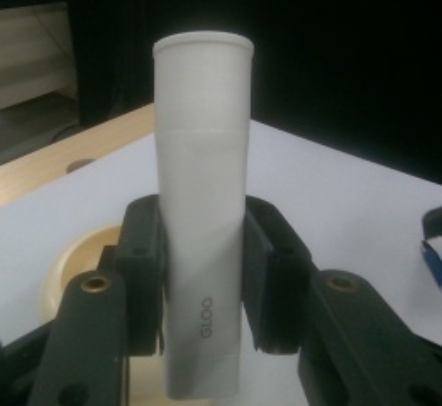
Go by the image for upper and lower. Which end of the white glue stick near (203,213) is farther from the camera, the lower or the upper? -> lower
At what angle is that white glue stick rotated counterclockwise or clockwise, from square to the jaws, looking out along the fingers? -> counterclockwise by 2°
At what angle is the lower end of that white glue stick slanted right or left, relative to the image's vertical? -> right by 1°
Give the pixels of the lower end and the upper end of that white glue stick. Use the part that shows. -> (205,400) and (201,32)
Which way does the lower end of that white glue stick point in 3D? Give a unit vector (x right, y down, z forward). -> (0.00, 0.99, 0.14)
